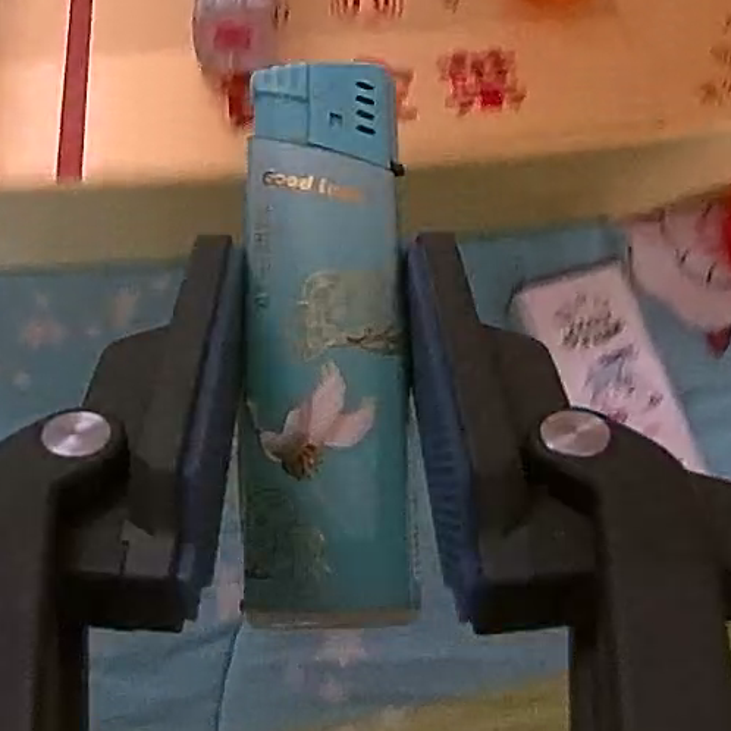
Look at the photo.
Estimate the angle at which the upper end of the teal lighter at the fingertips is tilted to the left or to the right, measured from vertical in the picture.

right by 1 deg

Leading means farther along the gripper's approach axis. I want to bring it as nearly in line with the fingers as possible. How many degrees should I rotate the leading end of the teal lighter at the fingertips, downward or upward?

turn it down by 43 deg

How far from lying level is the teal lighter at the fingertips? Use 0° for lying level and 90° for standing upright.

11 deg

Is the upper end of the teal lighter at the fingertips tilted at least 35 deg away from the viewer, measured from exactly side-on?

no

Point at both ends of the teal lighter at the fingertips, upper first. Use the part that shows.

330,63 and 321,626

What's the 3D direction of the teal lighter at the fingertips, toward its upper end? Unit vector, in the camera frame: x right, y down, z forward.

[0.00, -0.98, 0.19]

